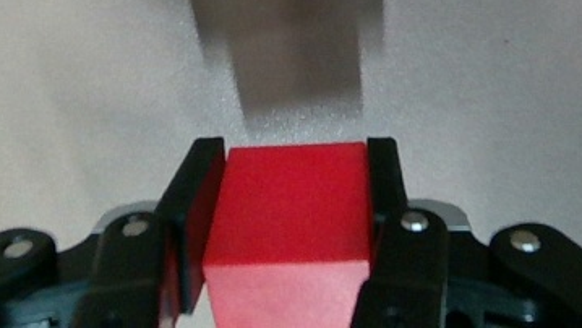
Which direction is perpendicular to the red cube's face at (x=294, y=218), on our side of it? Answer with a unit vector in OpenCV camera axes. x=-0.07, y=-0.75, z=-0.65
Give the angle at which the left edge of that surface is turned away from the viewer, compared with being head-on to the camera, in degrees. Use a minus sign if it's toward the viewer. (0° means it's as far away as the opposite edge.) 6
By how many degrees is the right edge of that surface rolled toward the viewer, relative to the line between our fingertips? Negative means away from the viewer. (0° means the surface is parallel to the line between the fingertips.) 2
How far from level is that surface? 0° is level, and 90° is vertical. 86°
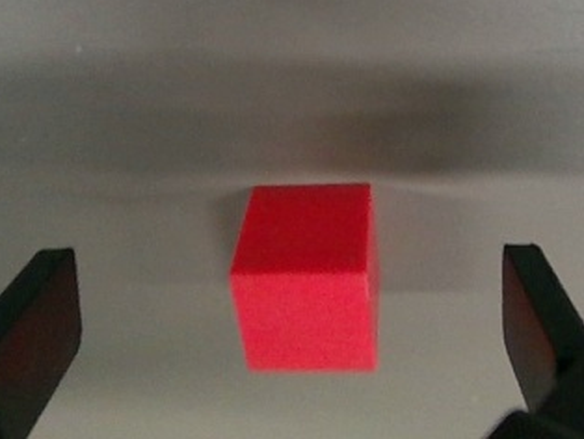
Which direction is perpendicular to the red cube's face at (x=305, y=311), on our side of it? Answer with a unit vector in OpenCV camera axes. x=-0.11, y=0.62, z=-0.78
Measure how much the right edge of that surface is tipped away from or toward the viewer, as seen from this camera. 8° toward
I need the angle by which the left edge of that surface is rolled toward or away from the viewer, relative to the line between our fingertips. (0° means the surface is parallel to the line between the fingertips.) 4° away
